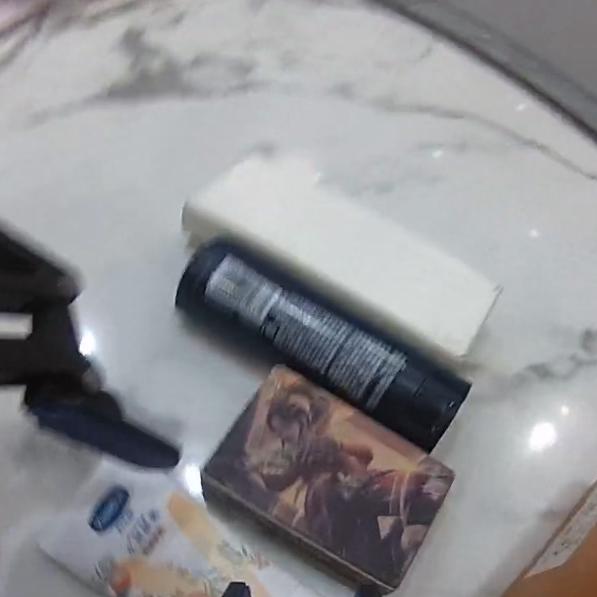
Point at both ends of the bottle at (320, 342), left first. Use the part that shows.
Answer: (186, 266) and (450, 423)
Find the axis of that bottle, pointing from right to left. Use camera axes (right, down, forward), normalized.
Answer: [-0.83, -0.48, 0.27]
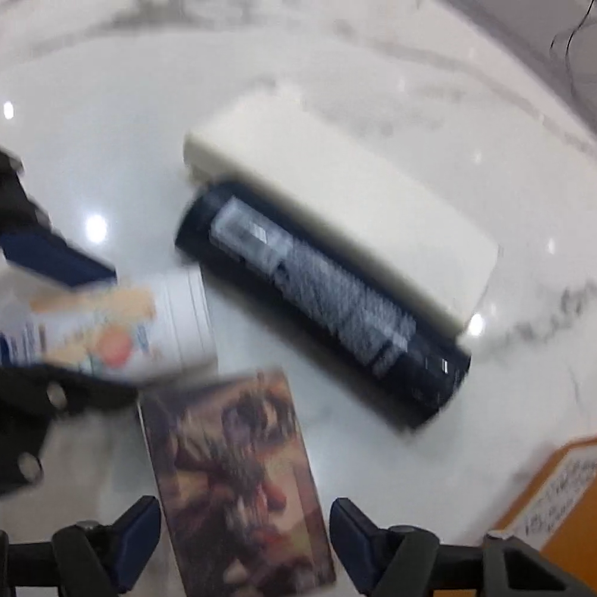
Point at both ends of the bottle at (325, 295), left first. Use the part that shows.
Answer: (193, 202) and (450, 398)
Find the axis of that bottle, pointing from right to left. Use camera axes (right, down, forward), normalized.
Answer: [-0.79, -0.60, 0.09]
